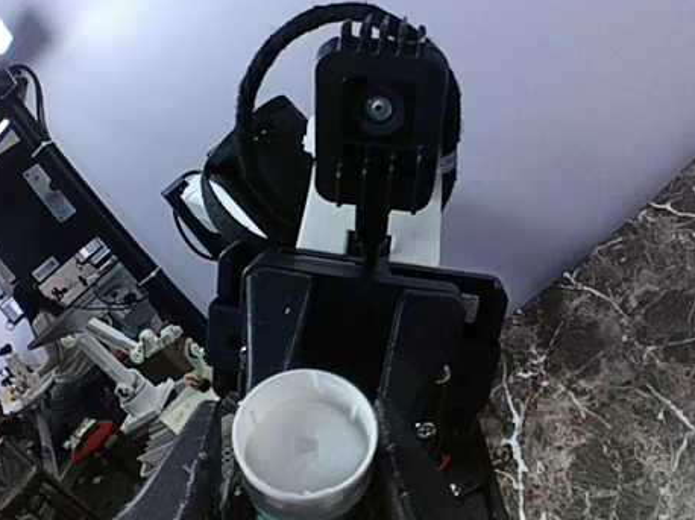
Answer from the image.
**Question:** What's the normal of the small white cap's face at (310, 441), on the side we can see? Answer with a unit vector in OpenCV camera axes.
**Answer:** (0.08, -0.44, -0.90)

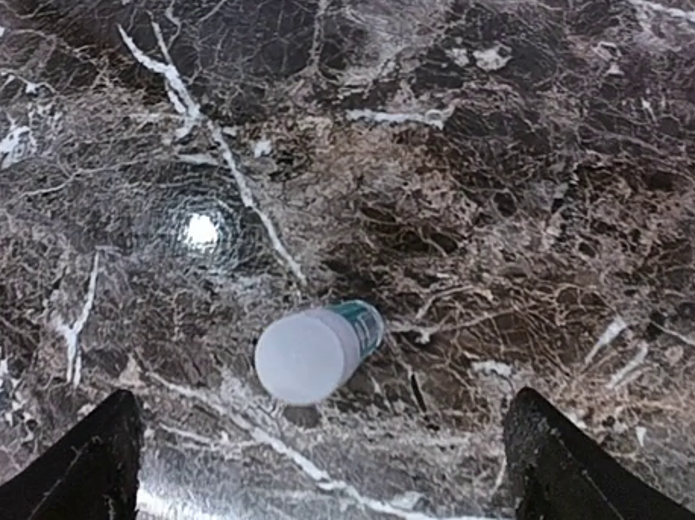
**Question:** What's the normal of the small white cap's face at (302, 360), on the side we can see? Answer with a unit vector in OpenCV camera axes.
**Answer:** (-0.17, -0.08, -0.98)

